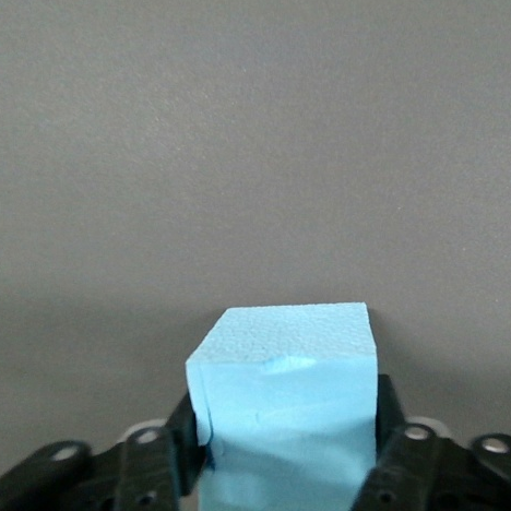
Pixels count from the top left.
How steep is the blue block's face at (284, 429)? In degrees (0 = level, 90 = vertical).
14°
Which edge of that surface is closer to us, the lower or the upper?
upper
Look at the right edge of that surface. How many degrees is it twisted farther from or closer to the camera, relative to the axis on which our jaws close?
farther by 2°
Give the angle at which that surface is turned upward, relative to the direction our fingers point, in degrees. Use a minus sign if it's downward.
-7
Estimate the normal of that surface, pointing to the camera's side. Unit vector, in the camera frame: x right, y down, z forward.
[-0.11, 0.22, -0.97]
